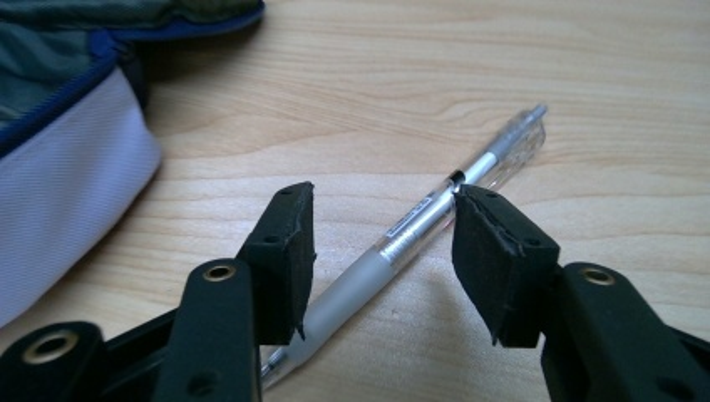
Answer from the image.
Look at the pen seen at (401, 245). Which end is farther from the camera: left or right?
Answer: right
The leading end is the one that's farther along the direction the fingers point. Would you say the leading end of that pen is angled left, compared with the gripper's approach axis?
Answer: no
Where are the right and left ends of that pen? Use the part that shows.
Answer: (545, 106) and (258, 381)
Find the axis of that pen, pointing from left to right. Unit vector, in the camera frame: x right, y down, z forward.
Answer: (0.72, -0.60, 0.36)
